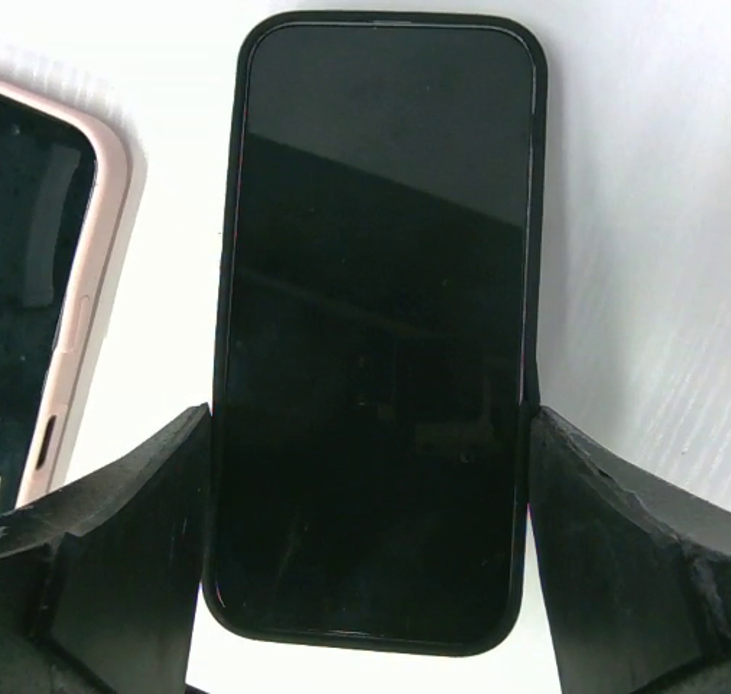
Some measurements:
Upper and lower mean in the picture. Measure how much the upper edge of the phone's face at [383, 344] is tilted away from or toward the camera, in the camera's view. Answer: Away from the camera by 2 deg.
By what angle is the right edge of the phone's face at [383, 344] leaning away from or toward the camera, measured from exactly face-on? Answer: Toward the camera by 3 deg.
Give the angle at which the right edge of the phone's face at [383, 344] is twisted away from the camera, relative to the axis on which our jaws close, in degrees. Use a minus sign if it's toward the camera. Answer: -3
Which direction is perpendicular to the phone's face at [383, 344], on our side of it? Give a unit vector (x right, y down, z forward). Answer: (-0.08, -0.03, -1.00)
